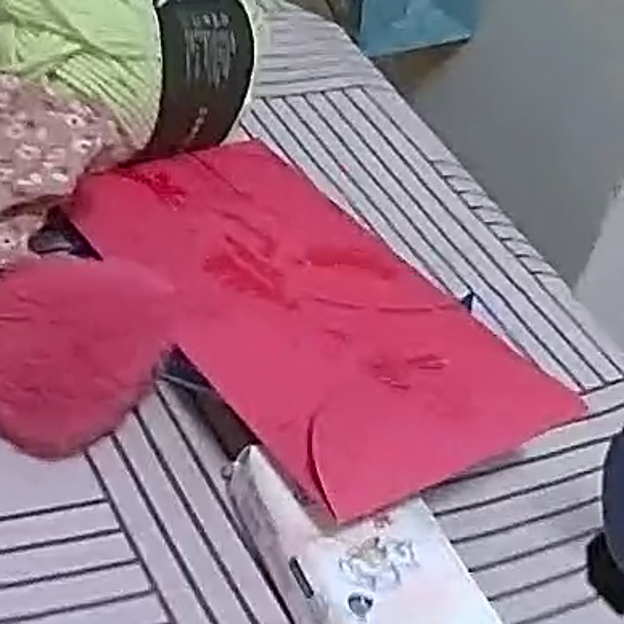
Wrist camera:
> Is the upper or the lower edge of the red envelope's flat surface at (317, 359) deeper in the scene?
upper
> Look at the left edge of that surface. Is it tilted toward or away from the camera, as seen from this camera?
toward
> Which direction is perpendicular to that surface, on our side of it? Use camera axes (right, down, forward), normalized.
x=0.09, y=-0.80, z=-0.60
